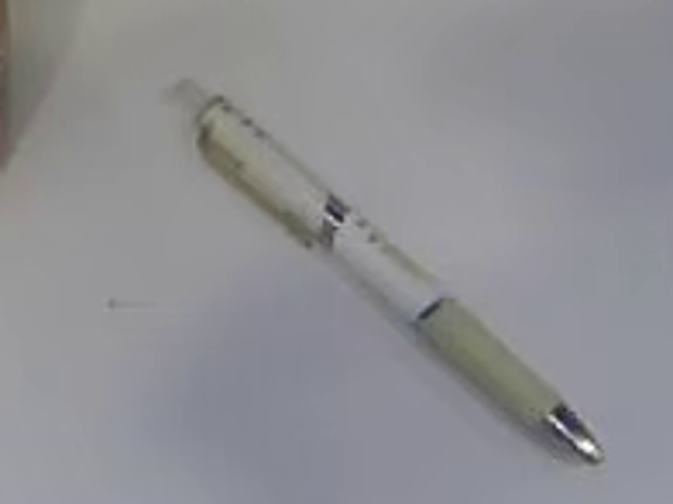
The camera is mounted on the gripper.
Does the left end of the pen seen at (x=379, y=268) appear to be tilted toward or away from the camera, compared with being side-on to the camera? Away.
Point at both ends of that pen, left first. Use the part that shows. (x=174, y=89) and (x=600, y=462)
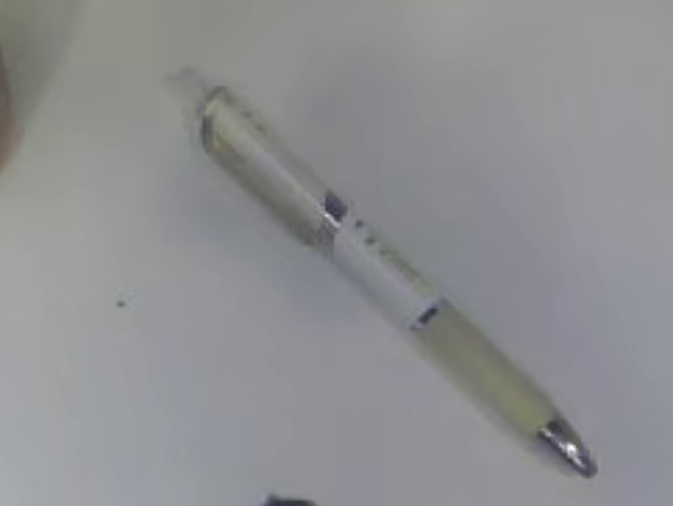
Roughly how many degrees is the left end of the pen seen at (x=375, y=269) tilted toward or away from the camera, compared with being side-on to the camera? Away by 7 deg.
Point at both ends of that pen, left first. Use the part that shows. (x=176, y=82) and (x=594, y=473)
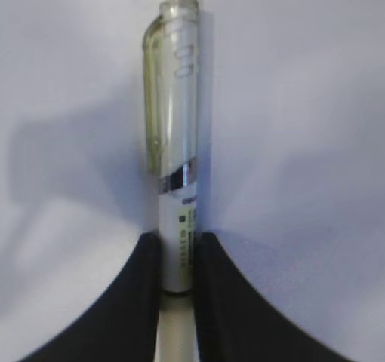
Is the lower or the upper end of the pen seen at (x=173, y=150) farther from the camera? Lower.
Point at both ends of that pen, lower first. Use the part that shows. (x=179, y=295) and (x=167, y=0)
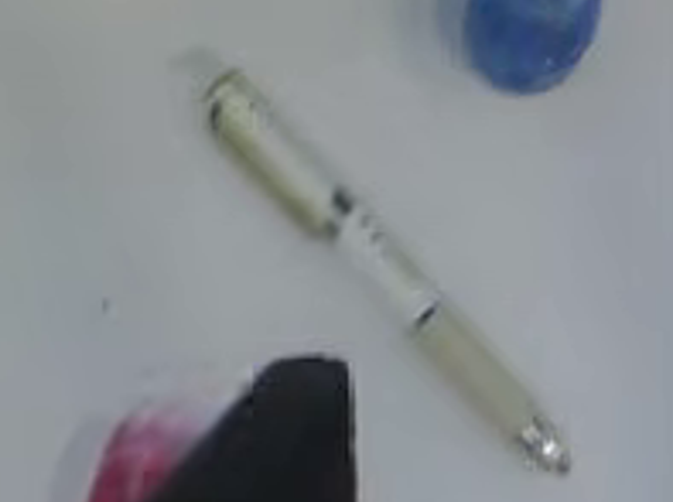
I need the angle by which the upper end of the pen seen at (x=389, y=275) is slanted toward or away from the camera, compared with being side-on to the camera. Away by 4 deg.
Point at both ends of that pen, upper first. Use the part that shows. (x=211, y=84) and (x=569, y=469)
